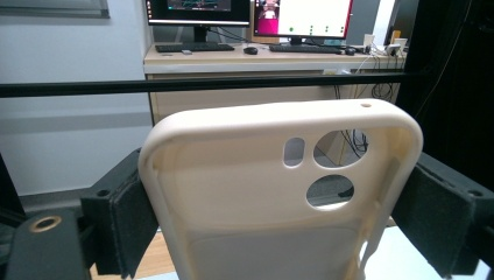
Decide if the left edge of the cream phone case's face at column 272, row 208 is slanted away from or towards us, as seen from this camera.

Towards.

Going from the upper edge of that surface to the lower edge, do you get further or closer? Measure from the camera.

Further.

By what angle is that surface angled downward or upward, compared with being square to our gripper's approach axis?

9° down.

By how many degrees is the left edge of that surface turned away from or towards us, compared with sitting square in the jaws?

6° towards.

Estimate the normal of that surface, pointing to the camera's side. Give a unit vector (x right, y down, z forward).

x=0.10, y=0.44, z=-0.89

